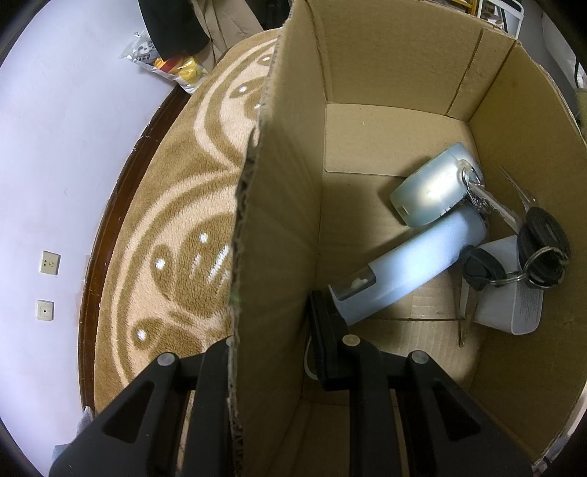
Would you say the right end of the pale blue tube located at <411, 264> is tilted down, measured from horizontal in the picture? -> No
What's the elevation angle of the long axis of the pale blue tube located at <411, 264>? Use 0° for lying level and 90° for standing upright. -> 1 degree
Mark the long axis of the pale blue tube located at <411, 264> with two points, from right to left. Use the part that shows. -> <478, 213> and <337, 309>
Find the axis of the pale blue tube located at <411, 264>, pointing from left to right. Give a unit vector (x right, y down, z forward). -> x=0.86, y=-0.50, z=-0.09
